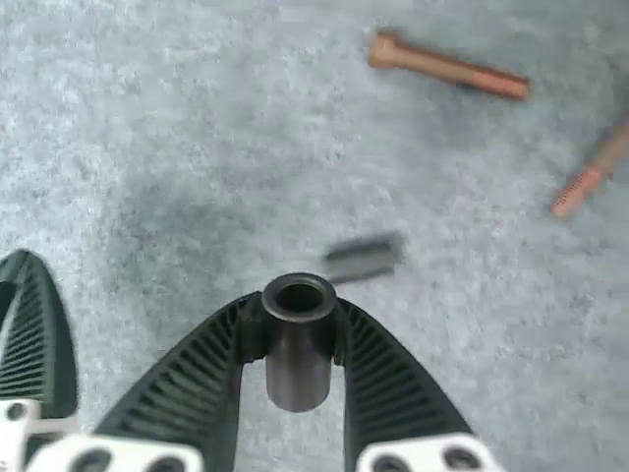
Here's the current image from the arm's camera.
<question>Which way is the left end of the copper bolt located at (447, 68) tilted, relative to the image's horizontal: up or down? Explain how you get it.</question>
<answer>Ends: left (370, 47); right (529, 91)
Result: up</answer>
